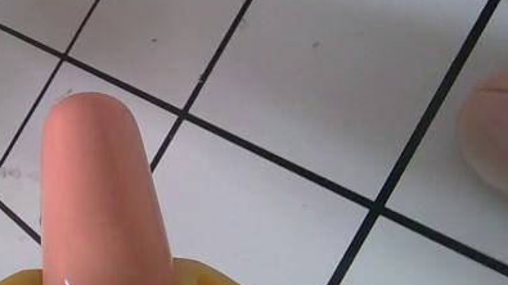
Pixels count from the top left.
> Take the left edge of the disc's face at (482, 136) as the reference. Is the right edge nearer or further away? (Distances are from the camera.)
nearer
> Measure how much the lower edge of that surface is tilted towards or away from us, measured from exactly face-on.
away by 3 deg
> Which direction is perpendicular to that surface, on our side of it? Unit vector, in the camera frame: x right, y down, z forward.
(-0.69, 0.05, -0.72)
